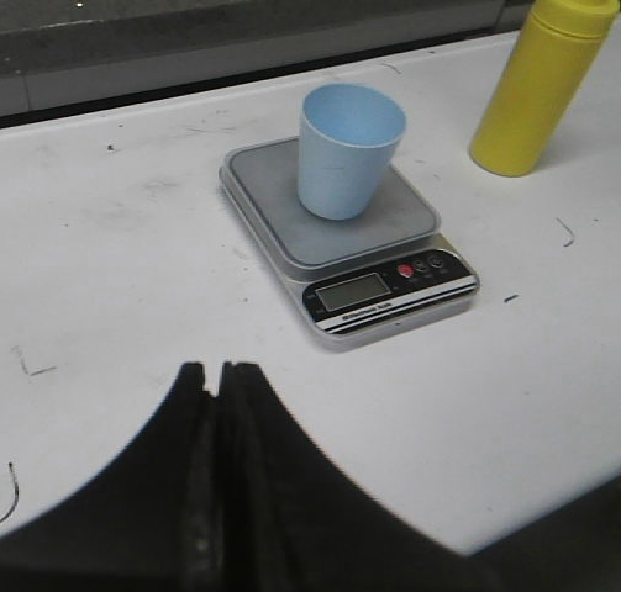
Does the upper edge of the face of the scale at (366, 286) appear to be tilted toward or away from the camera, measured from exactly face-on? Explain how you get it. Normal (right, down, forward): (0.24, -0.54, -0.81)
Result: away
